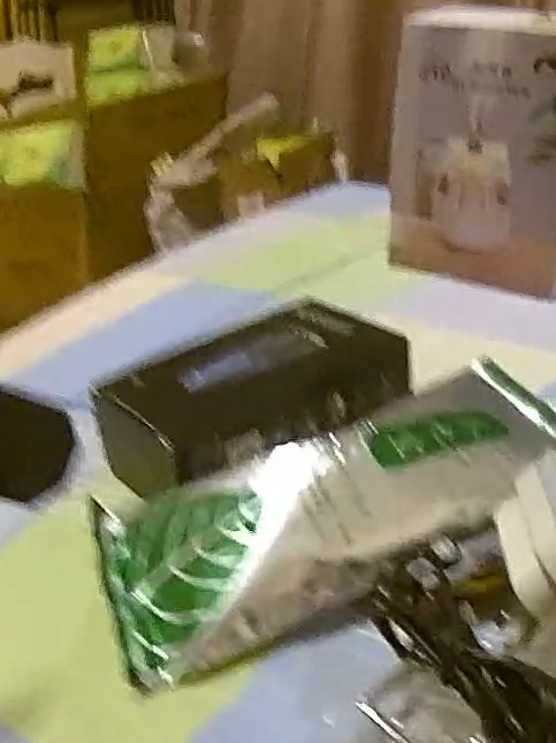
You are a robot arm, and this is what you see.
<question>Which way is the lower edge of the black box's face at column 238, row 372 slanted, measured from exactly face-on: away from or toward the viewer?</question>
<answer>Toward.</answer>
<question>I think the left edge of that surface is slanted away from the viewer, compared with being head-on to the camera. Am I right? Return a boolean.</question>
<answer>True</answer>
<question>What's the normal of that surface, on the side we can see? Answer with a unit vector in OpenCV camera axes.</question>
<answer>x=-0.09, y=-0.90, z=-0.43</answer>
